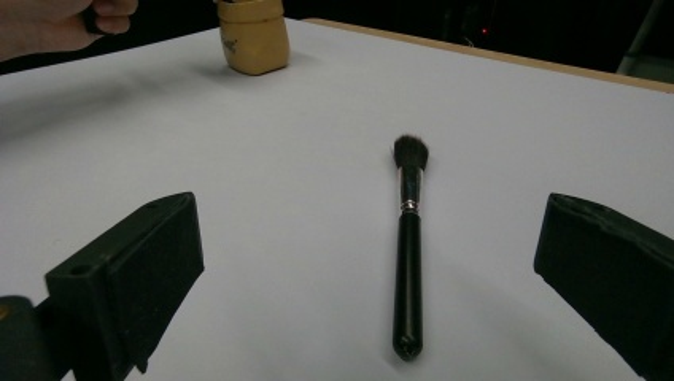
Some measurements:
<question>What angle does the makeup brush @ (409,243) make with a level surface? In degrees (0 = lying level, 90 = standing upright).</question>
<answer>1°</answer>
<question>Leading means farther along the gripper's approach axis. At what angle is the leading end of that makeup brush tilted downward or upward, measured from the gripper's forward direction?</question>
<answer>22° up</answer>
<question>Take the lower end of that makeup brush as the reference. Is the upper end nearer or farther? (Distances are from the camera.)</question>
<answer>farther</answer>
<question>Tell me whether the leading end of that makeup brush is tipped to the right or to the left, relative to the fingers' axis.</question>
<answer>right</answer>
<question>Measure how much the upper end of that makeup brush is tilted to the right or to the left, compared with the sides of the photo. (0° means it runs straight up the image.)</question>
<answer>2° right</answer>
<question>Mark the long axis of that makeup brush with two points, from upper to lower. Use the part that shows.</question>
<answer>(412,135) and (406,359)</answer>
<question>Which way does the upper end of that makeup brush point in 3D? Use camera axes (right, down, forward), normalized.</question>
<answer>[0.18, -0.63, 0.75]</answer>
